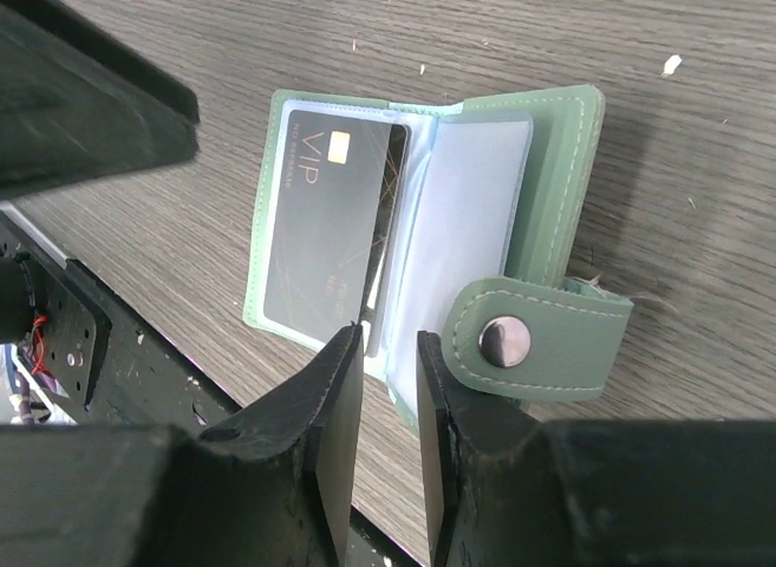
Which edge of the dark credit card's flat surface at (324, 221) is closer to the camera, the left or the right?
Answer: The right edge
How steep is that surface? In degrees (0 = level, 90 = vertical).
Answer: 2°
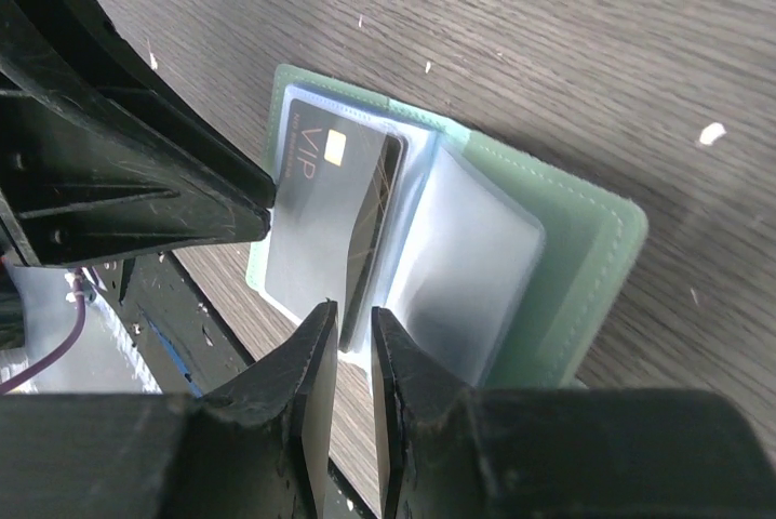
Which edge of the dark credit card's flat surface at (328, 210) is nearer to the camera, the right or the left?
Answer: The right edge
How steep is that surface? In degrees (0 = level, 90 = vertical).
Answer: 1°
